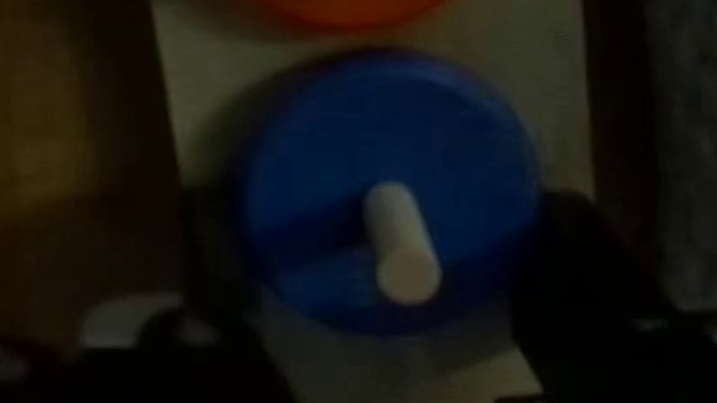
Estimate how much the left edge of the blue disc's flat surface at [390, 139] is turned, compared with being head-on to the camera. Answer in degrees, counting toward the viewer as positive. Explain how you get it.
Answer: Normal (right, down, forward): x=0.10, y=0.37, z=-0.93
Result: 7
